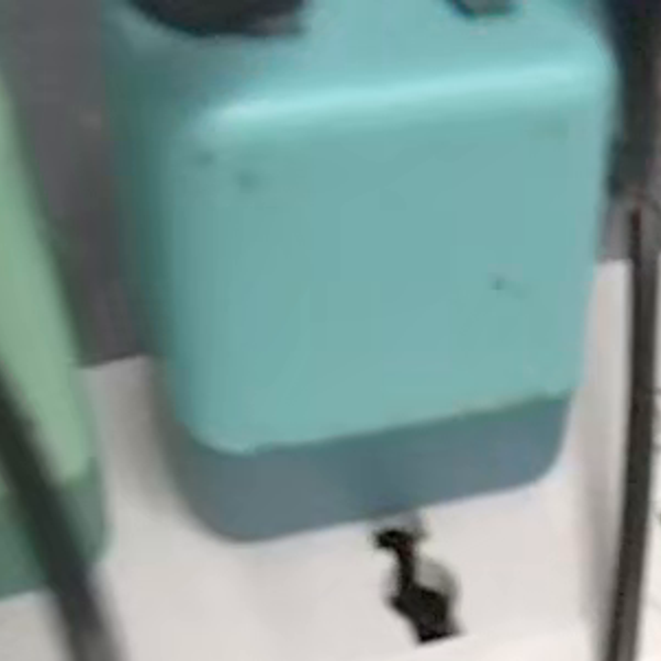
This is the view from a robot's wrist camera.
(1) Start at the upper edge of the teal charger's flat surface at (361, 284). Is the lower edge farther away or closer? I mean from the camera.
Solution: farther away
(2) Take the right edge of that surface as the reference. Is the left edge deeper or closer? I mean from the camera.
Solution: closer
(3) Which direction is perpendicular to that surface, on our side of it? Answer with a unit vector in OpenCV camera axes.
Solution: [0.28, 0.66, -0.70]
